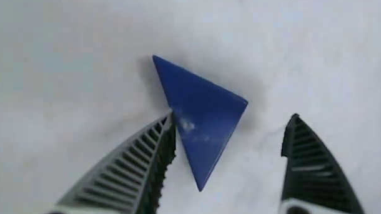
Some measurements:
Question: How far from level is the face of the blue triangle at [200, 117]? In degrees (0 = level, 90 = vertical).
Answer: 0°

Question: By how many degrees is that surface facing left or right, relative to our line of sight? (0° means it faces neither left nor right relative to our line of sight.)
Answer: Right by 5°

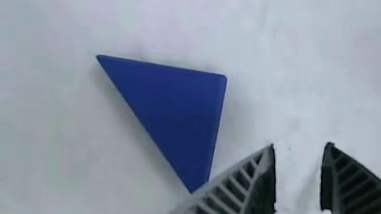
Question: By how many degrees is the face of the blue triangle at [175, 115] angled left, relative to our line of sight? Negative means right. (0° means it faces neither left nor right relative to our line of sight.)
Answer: 14

